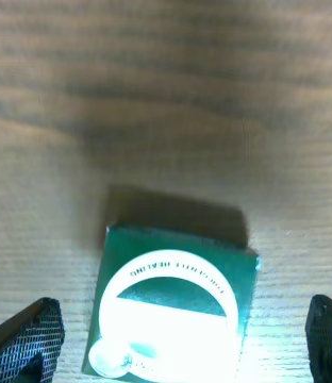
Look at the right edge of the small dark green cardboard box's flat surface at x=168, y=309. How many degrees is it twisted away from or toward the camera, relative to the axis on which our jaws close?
0 degrees
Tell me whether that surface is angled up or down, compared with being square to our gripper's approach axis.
up
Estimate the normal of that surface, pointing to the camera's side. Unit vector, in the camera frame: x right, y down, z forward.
x=-0.02, y=0.04, z=-1.00
